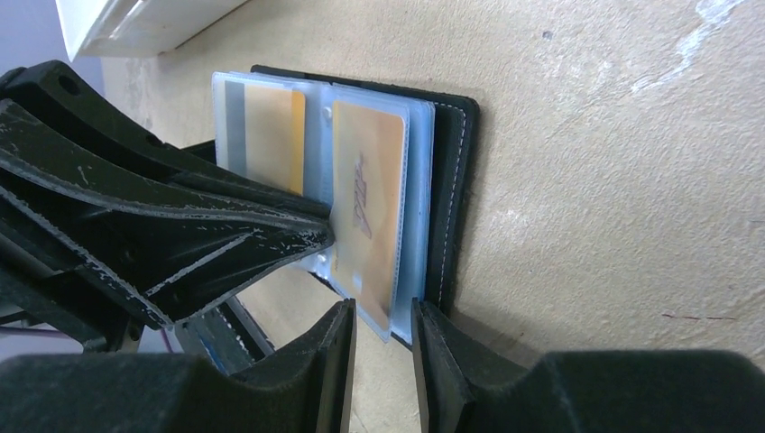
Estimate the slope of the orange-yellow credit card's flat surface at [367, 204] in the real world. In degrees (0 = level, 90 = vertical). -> 6 deg
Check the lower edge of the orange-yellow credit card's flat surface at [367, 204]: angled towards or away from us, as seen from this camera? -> away
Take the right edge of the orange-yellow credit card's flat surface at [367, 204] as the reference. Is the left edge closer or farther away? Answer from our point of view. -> farther away
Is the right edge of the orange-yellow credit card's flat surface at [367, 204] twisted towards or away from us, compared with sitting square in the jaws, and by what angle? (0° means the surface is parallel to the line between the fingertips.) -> 53 deg towards
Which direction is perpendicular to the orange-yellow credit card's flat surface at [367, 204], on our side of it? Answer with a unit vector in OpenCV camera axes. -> (-0.80, 0.16, -0.57)
